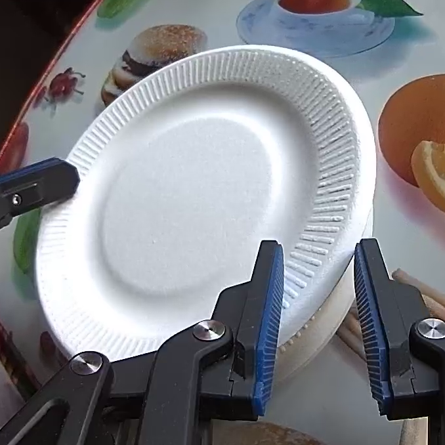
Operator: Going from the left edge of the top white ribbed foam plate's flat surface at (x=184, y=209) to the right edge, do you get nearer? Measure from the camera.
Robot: yep
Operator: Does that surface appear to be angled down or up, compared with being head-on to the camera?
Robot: up
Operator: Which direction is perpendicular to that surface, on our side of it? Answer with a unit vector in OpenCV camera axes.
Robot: [-0.49, -0.35, -0.80]
